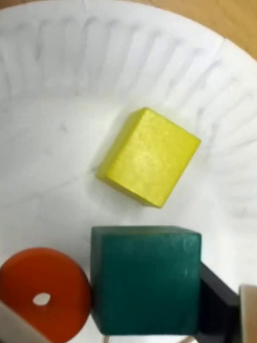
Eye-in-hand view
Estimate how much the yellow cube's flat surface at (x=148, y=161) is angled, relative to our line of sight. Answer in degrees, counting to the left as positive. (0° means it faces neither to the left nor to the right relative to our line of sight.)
-17
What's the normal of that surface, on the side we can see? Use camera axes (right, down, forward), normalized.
(0.25, 0.01, -0.97)
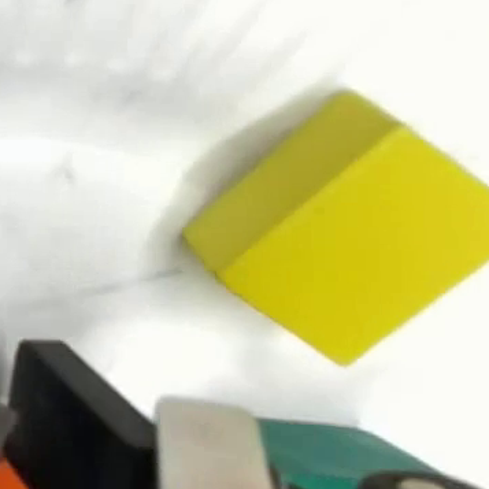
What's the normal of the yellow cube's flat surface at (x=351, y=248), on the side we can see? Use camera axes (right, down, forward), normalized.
(0.40, 0.37, -0.84)
